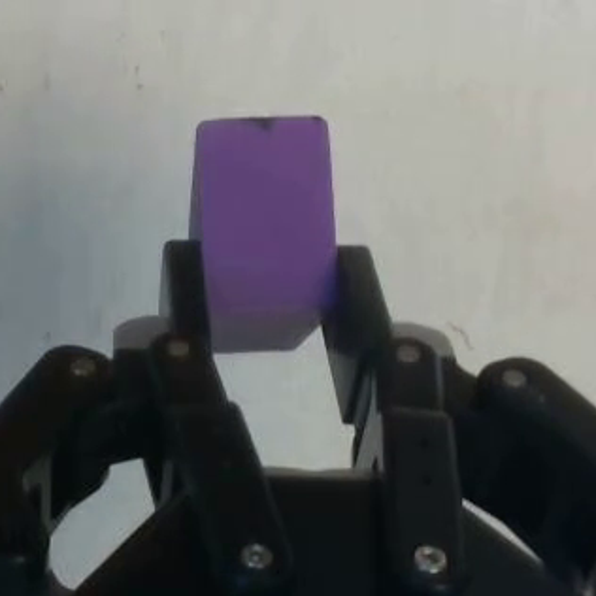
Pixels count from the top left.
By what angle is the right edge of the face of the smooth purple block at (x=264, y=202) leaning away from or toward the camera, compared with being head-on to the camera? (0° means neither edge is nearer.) away by 8 degrees
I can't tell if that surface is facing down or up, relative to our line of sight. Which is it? up
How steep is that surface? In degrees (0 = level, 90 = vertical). 46 degrees
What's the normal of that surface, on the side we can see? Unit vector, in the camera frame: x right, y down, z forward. (0.16, -0.30, -0.94)
